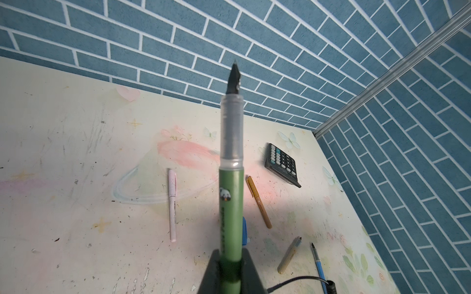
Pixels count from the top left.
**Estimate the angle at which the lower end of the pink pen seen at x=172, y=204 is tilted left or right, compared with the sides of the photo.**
1° right.

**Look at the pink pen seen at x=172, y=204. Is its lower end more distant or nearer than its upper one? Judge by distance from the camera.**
Nearer.

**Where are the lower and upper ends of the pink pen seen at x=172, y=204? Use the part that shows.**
x=173, y=242 and x=172, y=169

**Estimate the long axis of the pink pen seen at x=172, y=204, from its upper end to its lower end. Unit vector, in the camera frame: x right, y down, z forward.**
[0.19, 0.83, -0.52]

